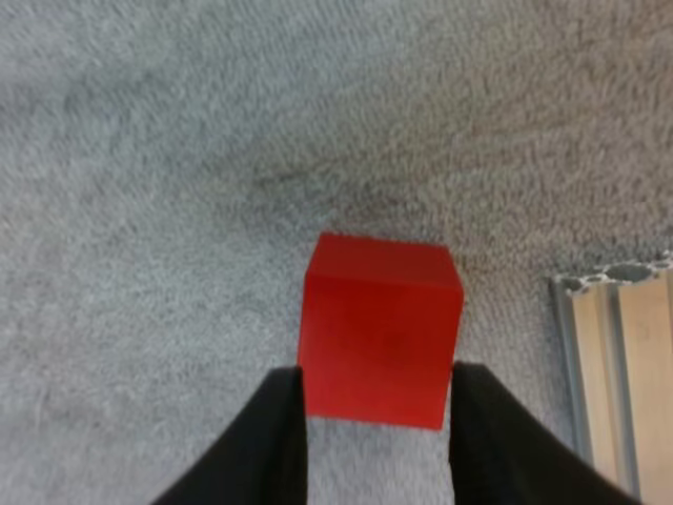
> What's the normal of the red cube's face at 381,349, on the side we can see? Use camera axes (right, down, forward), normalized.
[-0.05, 0.25, -0.97]
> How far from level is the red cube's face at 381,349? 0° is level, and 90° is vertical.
2 degrees.
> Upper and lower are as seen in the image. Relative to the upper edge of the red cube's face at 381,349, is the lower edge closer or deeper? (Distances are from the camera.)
Deeper.
